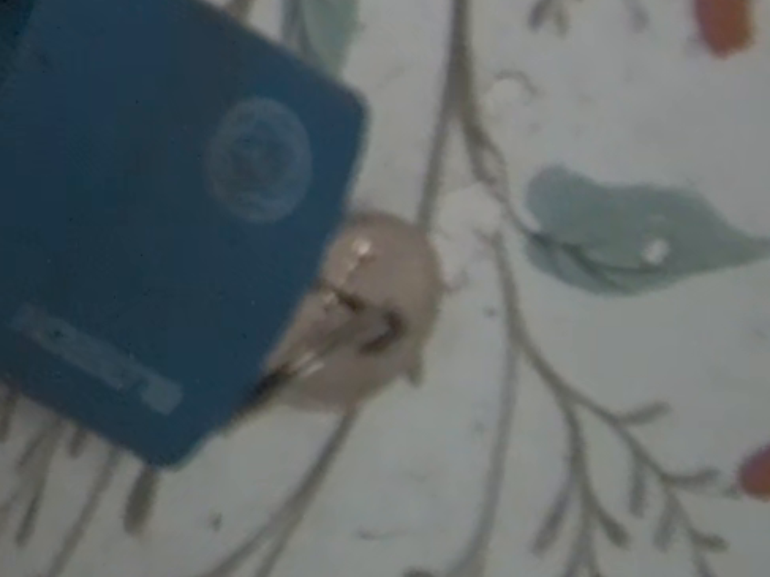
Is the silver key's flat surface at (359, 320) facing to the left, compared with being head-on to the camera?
No.
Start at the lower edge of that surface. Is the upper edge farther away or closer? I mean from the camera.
Closer.
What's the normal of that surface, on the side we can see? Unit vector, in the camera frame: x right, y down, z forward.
[0.69, 0.37, -0.63]
